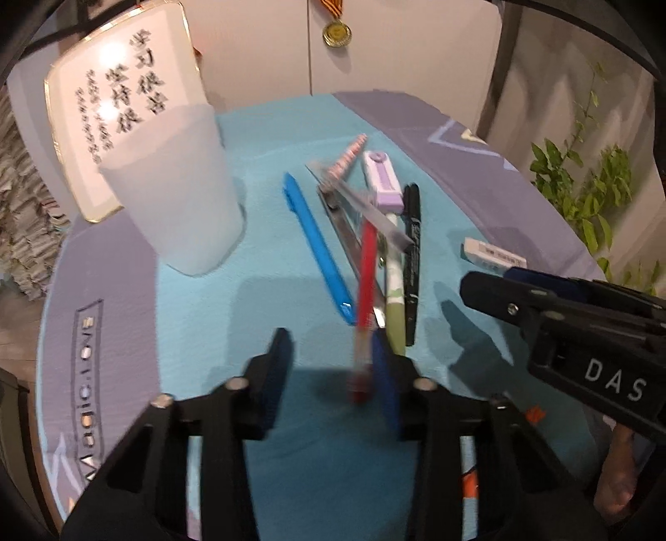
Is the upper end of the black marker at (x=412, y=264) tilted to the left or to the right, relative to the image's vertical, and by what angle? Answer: 1° to the right
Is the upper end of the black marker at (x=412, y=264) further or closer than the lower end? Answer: Further
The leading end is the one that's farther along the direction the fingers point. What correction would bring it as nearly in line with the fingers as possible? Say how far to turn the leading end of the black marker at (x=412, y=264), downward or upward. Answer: Turn it 43° downward
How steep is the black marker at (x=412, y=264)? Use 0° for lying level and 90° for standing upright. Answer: 1°
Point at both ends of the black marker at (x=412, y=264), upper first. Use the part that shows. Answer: (x=411, y=183) and (x=408, y=345)
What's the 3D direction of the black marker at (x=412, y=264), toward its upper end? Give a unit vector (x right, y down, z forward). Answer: x=0.19, y=-0.83, z=0.53
